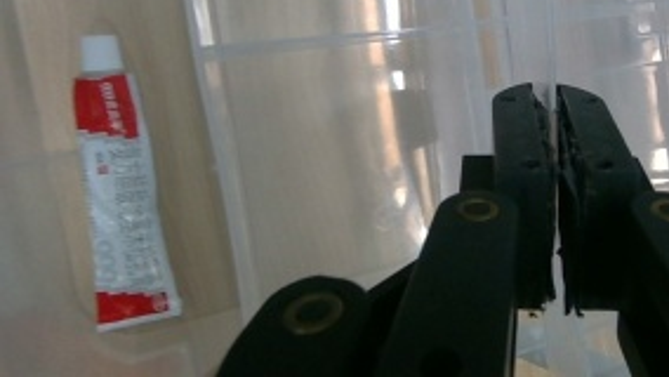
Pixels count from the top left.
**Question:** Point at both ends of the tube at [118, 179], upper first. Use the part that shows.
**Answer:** [97, 36] and [140, 326]

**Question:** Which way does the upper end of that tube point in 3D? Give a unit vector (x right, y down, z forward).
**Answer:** x=-0.11, y=-0.95, z=-0.28

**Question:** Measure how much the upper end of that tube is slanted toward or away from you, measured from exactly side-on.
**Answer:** toward by 13°

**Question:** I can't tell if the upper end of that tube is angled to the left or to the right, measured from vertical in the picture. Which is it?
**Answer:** left

